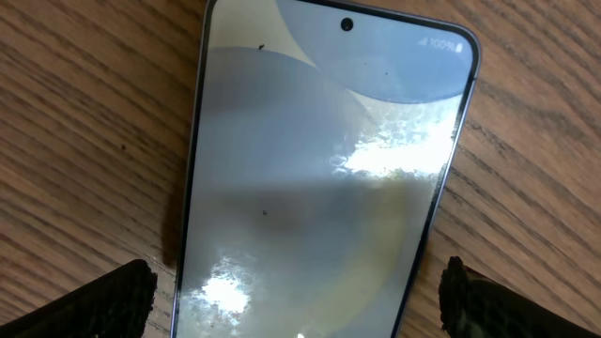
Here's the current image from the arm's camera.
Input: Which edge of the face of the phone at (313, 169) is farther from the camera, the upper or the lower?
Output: the lower edge
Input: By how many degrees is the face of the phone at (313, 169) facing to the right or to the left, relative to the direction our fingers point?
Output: to the left by 1 degree
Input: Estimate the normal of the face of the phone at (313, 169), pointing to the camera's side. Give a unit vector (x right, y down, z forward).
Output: [-0.01, 0.25, -0.97]
